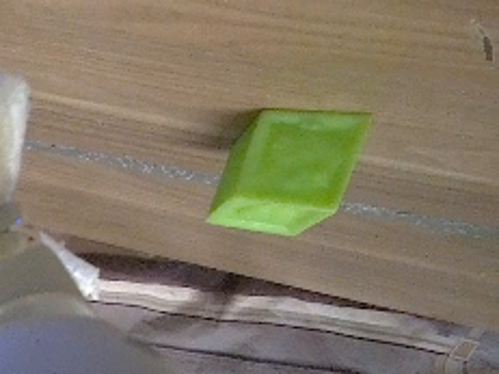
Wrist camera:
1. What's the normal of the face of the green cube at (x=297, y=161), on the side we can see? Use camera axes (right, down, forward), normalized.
x=0.22, y=-0.25, z=-0.94
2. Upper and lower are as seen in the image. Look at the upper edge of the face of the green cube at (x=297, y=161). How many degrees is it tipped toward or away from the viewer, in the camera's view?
Away from the viewer by 16 degrees
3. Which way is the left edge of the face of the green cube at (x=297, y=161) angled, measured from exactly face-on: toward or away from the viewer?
Toward the viewer
